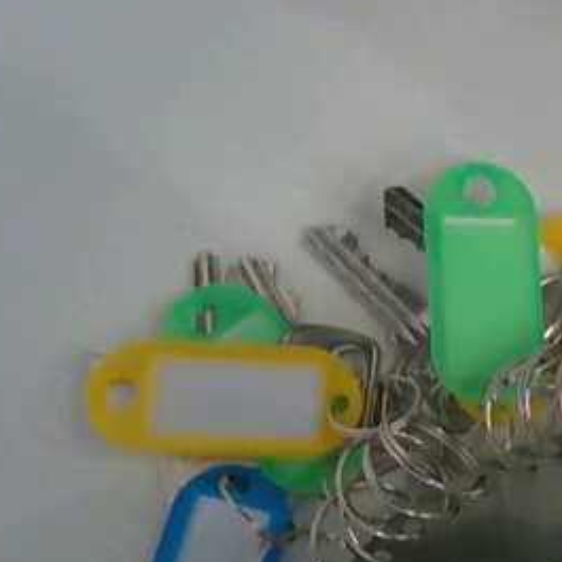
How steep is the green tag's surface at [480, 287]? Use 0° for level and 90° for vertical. 6 degrees
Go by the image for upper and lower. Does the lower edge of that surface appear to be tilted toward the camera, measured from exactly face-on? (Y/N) Y
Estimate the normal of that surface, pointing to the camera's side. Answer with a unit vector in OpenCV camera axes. (-0.21, -0.22, -0.95)
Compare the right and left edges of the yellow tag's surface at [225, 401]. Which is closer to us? right
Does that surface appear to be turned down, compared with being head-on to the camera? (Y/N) N
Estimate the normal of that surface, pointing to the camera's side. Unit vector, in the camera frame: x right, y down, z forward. (-0.29, -0.31, -0.91)
